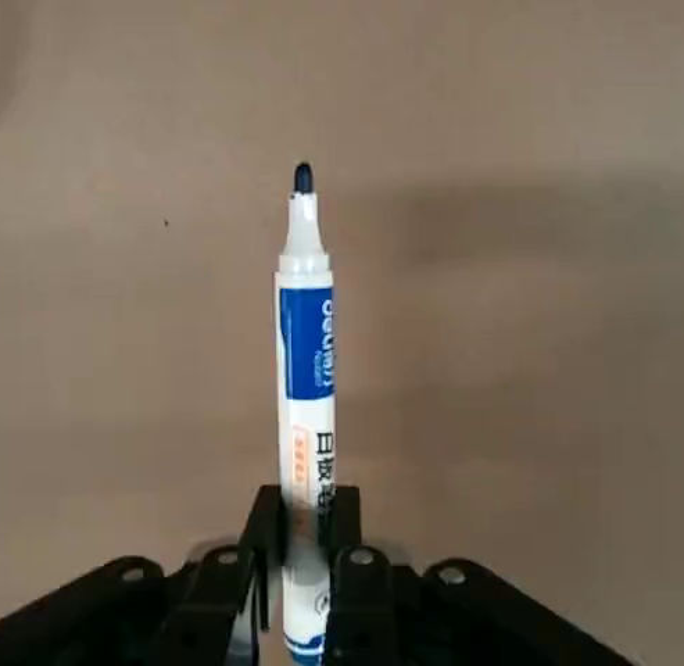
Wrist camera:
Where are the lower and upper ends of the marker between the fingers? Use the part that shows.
311,665 and 302,163
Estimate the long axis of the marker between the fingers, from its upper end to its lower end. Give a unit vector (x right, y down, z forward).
[0.01, 0.99, 0.14]
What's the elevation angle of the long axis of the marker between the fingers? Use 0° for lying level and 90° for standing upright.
4 degrees
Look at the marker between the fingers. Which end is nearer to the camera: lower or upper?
the upper end
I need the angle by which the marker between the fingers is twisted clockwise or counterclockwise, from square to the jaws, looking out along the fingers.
0 degrees
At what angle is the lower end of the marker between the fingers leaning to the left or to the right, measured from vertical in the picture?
1 degree to the right
